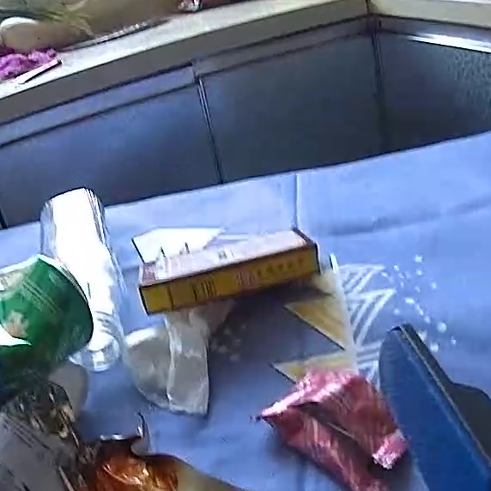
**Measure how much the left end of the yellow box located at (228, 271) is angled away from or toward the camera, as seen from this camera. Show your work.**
Ends: left (139, 293); right (317, 247)
Axis, right to left (right, down, forward): [-0.96, 0.25, -0.10]
Result: toward by 3 deg

